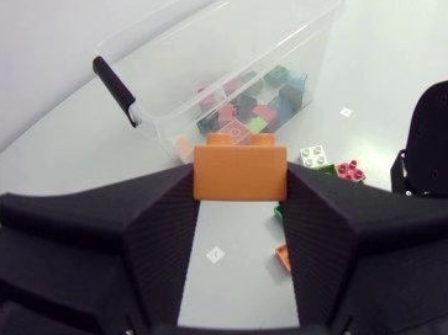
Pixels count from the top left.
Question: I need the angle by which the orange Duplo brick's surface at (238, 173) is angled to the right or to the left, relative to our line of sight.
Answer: 0 deg

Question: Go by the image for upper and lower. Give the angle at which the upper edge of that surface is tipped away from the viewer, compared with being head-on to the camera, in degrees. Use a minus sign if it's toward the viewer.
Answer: -5

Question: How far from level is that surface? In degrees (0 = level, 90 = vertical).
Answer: 34 deg

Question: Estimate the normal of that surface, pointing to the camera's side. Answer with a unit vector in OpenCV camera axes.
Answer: x=-0.05, y=0.07, z=-1.00

